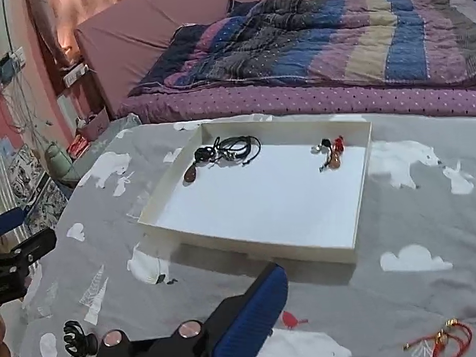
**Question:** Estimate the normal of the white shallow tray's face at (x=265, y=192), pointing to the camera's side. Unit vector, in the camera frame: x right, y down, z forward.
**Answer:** x=-0.33, y=-0.70, z=-0.64

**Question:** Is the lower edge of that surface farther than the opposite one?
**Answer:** no

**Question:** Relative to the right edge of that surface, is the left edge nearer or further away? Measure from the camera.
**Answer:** further away

